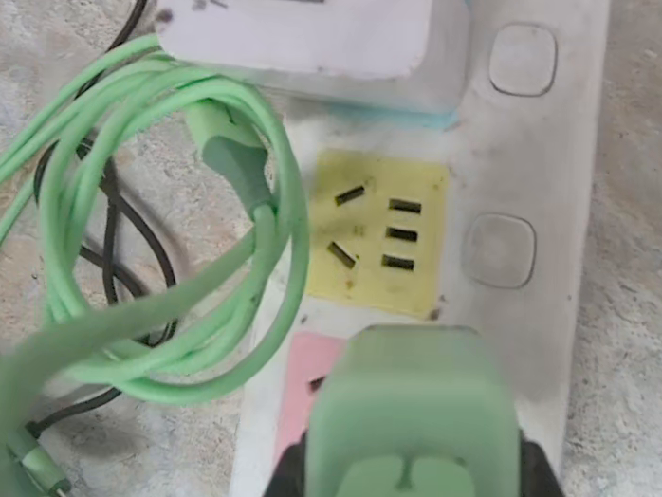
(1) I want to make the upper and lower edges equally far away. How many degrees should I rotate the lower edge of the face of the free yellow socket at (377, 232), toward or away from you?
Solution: turn it toward me by 3 degrees
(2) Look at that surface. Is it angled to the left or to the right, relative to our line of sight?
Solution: to the left
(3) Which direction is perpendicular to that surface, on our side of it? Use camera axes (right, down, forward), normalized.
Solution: x=-0.35, y=0.06, z=-0.93
